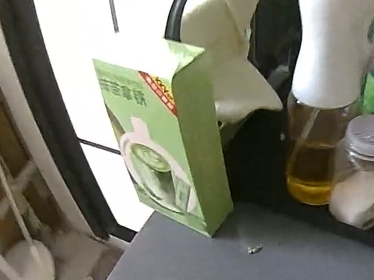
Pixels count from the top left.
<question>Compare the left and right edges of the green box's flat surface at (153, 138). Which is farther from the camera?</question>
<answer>Left.</answer>
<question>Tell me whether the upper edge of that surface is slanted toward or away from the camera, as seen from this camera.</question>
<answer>Toward.</answer>
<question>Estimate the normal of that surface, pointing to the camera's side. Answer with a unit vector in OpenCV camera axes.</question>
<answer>[-0.63, 0.60, -0.49]</answer>
